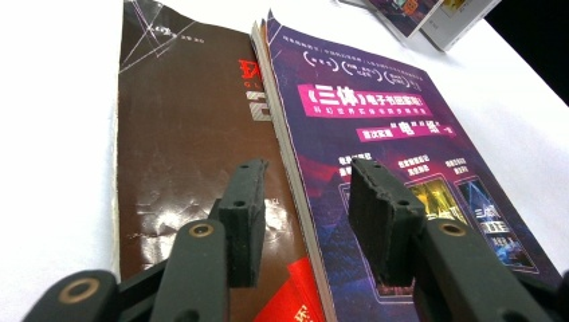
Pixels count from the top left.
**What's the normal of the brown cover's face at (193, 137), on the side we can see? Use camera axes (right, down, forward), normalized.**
[0.42, -0.52, -0.74]

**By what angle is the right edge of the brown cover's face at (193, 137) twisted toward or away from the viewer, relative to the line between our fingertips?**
25 degrees away from the viewer

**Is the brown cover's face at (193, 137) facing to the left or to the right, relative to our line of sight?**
to the right

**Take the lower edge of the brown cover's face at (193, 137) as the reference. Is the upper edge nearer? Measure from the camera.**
nope

